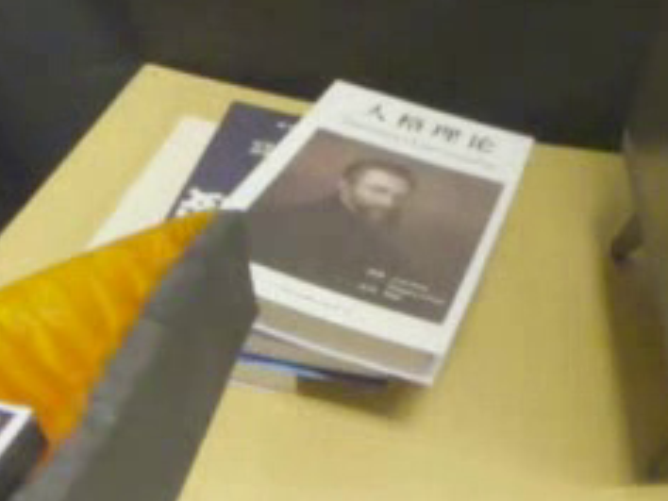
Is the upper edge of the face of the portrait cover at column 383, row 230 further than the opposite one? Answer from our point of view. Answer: yes
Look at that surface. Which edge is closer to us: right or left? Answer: the left edge
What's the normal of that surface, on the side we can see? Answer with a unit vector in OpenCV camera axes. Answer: x=0.13, y=-0.68, z=-0.73
